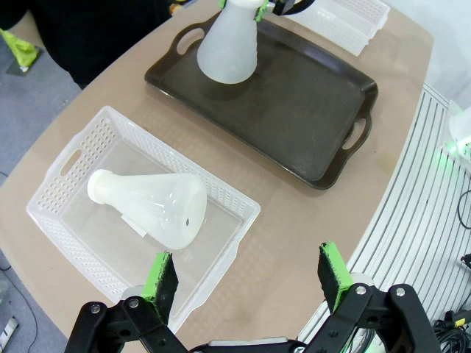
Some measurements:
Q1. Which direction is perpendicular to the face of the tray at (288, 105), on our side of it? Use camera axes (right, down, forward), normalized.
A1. (0.03, -0.32, -0.95)

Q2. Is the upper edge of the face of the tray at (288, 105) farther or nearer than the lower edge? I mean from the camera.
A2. farther

